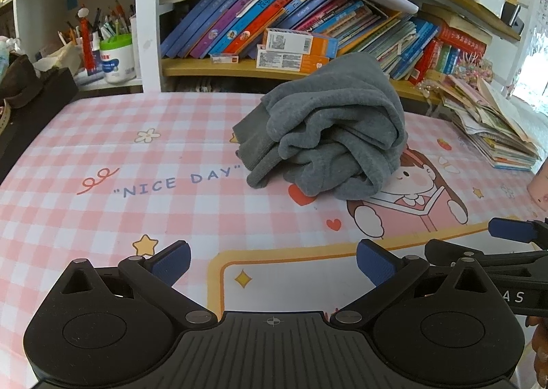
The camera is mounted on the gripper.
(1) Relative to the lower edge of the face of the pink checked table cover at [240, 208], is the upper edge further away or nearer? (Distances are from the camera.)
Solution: further away
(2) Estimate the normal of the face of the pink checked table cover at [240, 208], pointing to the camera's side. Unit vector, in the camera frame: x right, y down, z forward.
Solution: (0.12, -0.69, -0.72)
